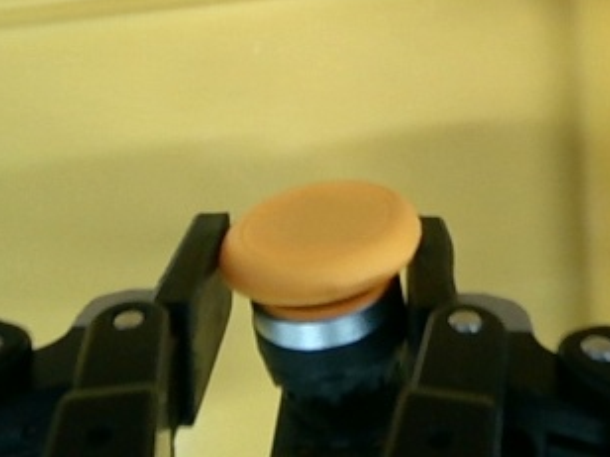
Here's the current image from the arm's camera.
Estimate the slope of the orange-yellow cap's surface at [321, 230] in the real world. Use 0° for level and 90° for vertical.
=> 81 degrees
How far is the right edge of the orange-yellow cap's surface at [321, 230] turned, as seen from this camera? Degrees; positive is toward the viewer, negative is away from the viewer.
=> 7
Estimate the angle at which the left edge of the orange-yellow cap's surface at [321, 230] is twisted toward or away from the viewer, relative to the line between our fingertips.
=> Away from the viewer by 2 degrees
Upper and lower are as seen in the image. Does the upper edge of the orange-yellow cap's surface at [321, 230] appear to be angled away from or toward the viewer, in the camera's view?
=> Away from the viewer
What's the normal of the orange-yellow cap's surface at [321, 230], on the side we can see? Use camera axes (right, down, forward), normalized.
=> [-0.08, -0.81, -0.59]
